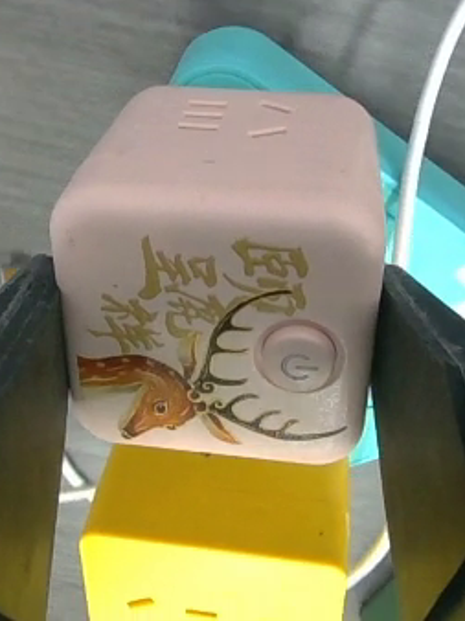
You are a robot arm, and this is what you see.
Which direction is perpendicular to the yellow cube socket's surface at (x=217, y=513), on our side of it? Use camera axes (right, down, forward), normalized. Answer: x=-0.01, y=-0.65, z=-0.76
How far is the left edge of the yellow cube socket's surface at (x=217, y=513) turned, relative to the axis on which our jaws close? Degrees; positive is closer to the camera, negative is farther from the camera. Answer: -1
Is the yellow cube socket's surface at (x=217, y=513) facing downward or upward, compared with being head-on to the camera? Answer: up
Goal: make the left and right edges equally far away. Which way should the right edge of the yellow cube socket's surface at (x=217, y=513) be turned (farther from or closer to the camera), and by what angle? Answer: turn it 1° farther from the camera
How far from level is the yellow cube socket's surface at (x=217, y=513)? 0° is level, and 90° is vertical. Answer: 72°
